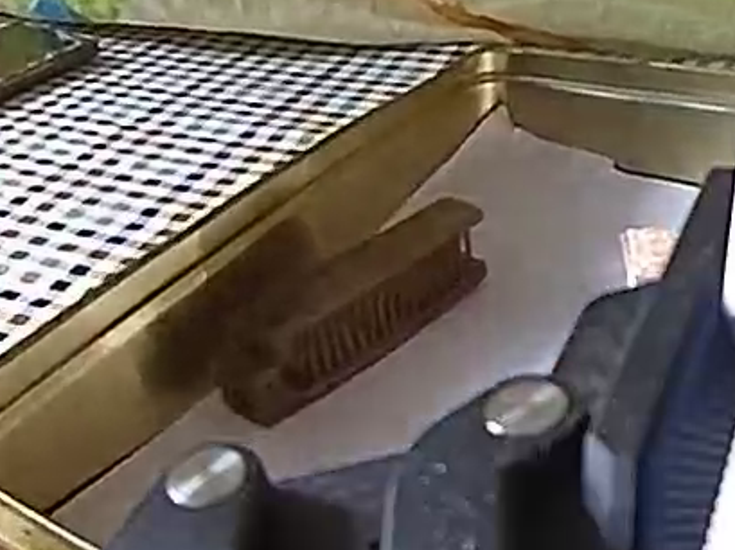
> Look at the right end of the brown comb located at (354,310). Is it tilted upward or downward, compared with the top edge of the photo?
Up
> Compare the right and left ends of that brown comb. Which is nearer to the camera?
Left
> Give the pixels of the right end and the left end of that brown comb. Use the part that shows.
(486,219) and (224,401)
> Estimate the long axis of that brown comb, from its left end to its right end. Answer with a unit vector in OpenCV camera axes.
x=0.68, y=-0.45, z=0.59
